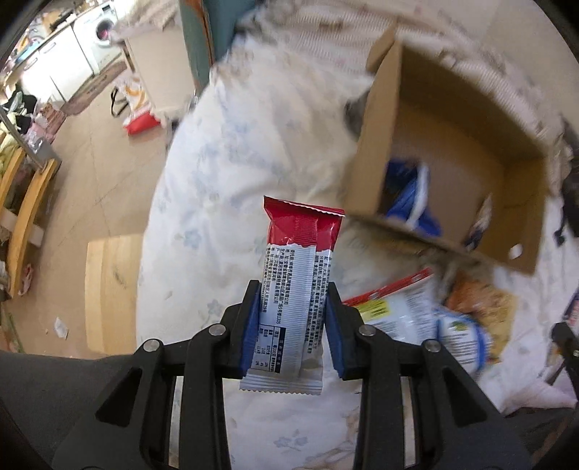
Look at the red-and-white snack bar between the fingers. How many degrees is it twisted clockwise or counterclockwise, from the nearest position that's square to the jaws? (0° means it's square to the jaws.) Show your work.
Ends: upper 302,200; lower 281,395
Axis, lower to upper (right, down, forward): (0.11, -0.97, 0.22)
Fingers: (0.00, -0.28, 0.96)
Result: 7 degrees CW
